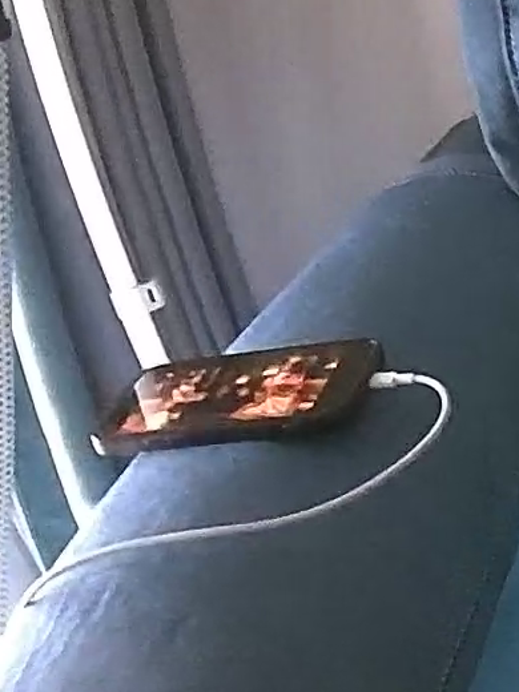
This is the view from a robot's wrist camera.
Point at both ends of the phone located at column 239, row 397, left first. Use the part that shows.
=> column 97, row 421 and column 384, row 377
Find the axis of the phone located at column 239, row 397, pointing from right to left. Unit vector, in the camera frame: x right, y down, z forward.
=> [-0.90, 0.12, 0.42]
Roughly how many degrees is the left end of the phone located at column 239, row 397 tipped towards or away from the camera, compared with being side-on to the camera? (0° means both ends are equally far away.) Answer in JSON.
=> {"direction": "away", "degrees": 27}
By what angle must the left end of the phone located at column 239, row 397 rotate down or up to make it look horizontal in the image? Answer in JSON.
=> {"turn": "up", "degrees": 9}
